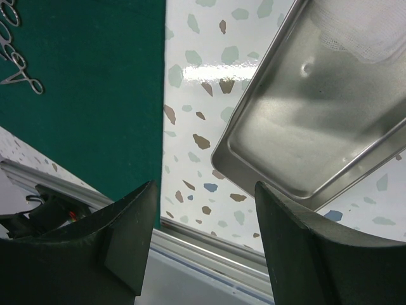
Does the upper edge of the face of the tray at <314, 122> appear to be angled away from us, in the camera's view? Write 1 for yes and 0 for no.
0
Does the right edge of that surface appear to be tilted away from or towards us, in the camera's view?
towards us
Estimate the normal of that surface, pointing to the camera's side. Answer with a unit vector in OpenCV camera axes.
x=-0.52, y=0.53, z=-0.67
